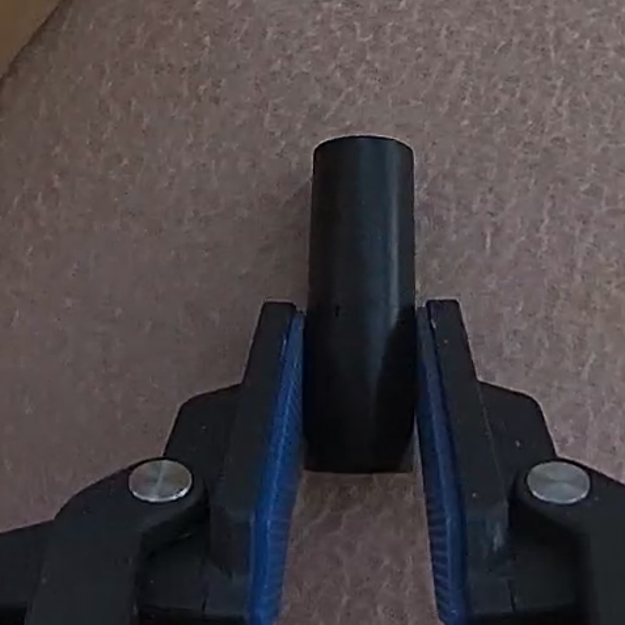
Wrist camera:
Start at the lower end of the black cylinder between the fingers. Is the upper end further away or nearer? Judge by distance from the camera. Further away.
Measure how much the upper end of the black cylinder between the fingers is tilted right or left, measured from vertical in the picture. 2 deg right.
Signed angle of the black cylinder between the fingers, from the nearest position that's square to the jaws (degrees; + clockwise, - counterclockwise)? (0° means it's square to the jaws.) 2
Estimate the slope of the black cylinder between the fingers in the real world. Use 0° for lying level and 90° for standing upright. 2 deg.
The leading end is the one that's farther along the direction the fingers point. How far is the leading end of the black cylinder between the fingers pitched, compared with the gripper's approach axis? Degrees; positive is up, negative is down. 54
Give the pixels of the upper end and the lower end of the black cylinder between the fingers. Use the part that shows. x=364, y=135 and x=354, y=474
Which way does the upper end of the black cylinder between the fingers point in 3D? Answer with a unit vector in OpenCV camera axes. (0.04, -0.99, 0.13)
